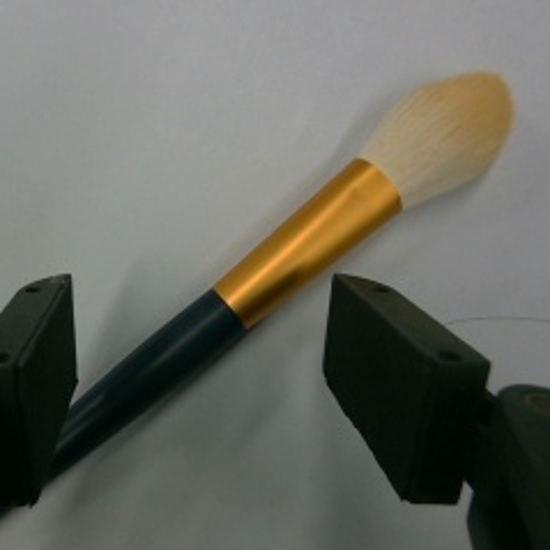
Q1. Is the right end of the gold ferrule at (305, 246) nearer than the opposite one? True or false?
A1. false

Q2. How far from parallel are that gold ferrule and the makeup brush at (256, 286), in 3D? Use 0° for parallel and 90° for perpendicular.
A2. 2 deg

